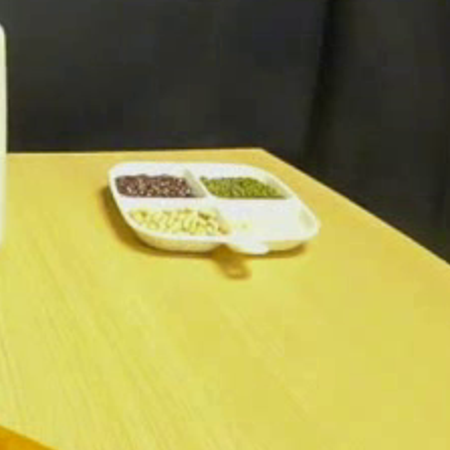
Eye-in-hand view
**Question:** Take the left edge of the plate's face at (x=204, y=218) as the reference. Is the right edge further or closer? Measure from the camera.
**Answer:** further

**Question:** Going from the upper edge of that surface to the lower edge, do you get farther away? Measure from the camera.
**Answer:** nope

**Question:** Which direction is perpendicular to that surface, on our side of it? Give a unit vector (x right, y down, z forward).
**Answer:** (0.17, -0.89, -0.43)

